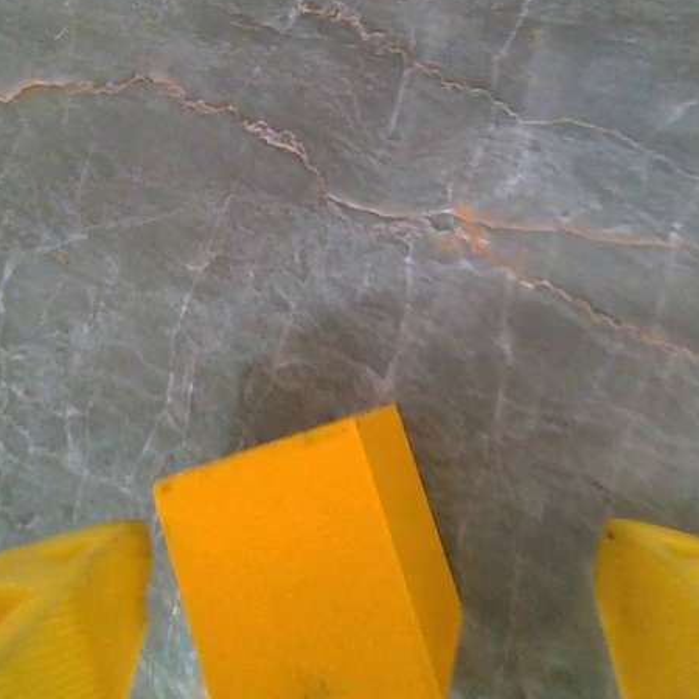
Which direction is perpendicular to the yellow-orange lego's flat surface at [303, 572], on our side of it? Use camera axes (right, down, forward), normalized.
(-0.22, -0.01, -0.98)
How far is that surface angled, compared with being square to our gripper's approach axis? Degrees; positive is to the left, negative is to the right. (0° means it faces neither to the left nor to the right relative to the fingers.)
12
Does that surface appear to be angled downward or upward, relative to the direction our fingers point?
Up
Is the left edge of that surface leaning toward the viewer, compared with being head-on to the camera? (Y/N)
N
